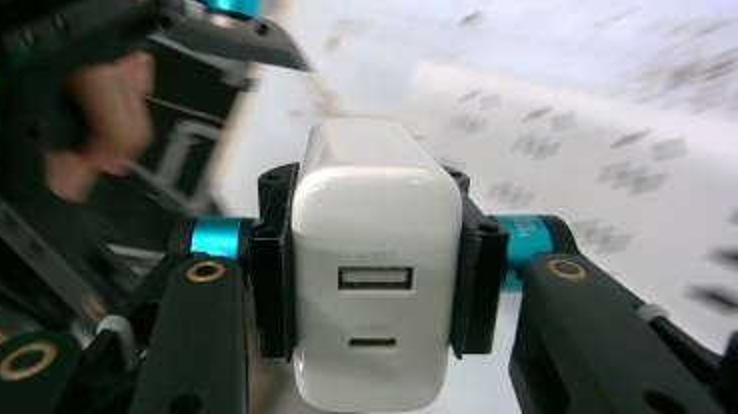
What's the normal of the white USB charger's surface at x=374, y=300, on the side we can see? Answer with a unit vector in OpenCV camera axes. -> [0.09, 0.29, -0.95]
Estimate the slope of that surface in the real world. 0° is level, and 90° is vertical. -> 60 degrees.
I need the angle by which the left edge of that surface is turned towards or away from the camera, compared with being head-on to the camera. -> 6 degrees towards.
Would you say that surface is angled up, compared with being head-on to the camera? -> Nope.
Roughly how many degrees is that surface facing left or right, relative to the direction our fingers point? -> 2 degrees left.
